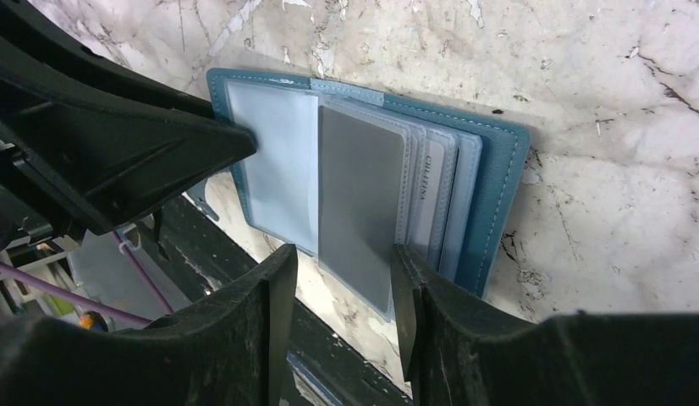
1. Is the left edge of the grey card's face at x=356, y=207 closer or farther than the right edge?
farther
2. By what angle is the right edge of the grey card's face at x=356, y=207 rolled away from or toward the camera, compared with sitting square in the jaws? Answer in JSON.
{"direction": "toward", "degrees": 46}
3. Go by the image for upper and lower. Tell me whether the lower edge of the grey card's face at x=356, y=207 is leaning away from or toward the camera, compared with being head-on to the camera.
away
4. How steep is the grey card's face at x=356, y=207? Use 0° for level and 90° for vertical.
8°
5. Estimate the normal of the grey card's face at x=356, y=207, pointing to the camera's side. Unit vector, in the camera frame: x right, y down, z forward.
(-0.73, 0.33, -0.60)
